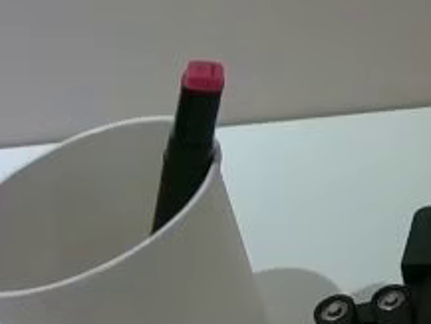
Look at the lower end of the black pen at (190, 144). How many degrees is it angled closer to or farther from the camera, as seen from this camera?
Farther by 30°
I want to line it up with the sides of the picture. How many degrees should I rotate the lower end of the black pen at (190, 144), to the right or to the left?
Turn it right by 15°
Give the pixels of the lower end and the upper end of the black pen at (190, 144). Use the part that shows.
(165, 232) and (213, 61)
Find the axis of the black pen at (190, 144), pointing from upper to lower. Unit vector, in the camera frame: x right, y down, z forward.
(-0.19, 0.84, 0.51)
